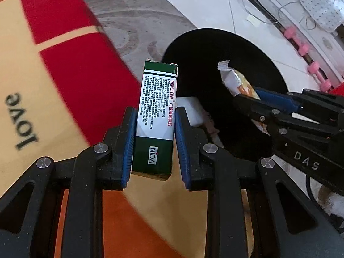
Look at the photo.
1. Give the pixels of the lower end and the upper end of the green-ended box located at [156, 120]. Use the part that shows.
[151, 179] and [161, 61]
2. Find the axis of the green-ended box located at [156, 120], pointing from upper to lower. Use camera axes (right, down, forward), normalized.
[-0.06, 0.98, -0.17]
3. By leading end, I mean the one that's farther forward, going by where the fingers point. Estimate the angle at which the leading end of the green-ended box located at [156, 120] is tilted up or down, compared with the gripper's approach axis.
up by 47°
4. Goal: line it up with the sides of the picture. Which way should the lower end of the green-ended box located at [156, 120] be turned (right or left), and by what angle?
turn it right by 5°
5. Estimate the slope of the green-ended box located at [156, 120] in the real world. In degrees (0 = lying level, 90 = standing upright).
7°
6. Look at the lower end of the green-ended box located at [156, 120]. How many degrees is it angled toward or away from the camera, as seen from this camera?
toward by 13°
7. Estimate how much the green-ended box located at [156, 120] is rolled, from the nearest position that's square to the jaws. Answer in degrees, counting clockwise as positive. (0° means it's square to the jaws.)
7
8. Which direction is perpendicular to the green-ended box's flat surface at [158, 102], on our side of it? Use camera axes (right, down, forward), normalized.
[0.23, -0.19, -0.95]
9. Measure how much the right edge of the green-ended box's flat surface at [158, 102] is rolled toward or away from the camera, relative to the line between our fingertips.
away by 8°
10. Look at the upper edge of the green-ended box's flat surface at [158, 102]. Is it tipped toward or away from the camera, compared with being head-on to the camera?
away
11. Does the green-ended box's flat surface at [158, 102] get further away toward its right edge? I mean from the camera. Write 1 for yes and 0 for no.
1
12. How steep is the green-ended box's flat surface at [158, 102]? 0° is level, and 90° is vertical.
6°
